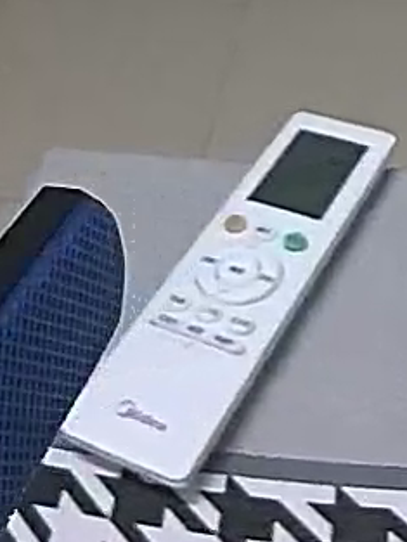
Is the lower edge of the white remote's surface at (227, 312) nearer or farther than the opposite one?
nearer

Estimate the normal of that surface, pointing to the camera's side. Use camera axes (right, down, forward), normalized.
[-0.10, -0.68, -0.73]

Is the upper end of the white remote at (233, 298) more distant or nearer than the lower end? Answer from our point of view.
more distant

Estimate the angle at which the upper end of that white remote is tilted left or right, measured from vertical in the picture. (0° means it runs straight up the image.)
35° right

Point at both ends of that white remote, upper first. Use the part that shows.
(361, 112) and (106, 482)

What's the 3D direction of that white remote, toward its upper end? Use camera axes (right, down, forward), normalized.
[0.50, -0.67, 0.55]

